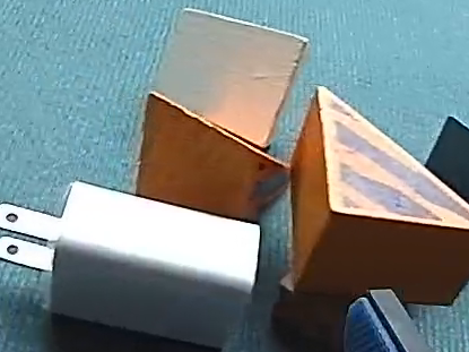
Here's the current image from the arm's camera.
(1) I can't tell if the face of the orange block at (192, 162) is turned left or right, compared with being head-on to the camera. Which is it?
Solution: Left
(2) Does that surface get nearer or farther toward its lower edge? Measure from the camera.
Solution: Farther
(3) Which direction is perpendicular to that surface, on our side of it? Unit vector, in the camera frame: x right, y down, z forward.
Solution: (-0.50, 0.56, -0.66)
